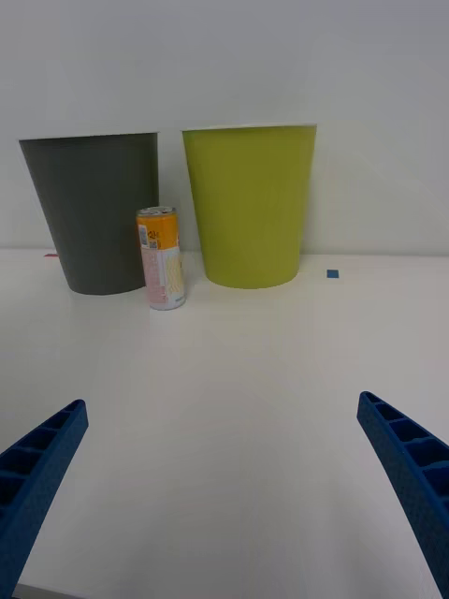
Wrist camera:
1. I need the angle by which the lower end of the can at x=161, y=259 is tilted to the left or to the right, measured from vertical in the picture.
Right by 6°
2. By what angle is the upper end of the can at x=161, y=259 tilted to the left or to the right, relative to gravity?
Right by 1°
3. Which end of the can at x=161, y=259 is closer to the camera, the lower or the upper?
Upper
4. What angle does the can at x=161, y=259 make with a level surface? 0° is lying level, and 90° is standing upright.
89°
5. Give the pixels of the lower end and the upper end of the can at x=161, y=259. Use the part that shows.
x=167, y=309 and x=156, y=207
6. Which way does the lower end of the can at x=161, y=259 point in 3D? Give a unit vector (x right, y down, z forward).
[0.03, 0.91, 0.42]
